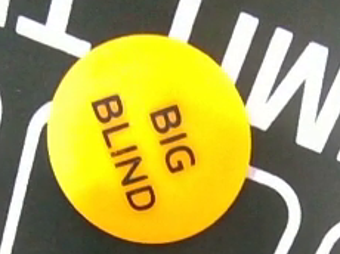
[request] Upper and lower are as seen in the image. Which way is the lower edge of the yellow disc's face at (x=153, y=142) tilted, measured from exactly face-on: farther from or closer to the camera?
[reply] farther
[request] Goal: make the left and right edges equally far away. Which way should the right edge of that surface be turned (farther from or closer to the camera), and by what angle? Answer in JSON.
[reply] {"turn": "farther", "degrees": 7}
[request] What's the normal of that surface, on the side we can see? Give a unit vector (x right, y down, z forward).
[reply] x=-0.09, y=0.14, z=-0.99
